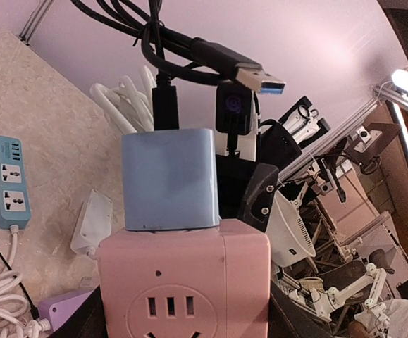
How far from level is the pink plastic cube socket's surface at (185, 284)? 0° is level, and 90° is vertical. 60°
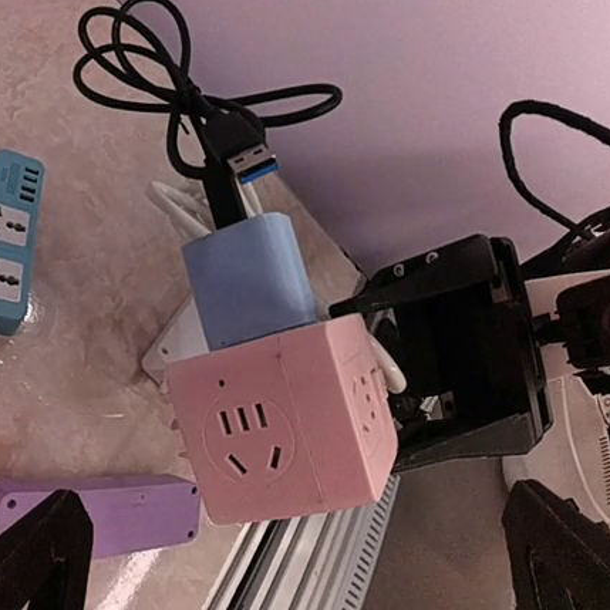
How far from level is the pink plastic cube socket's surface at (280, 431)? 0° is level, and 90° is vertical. 69°
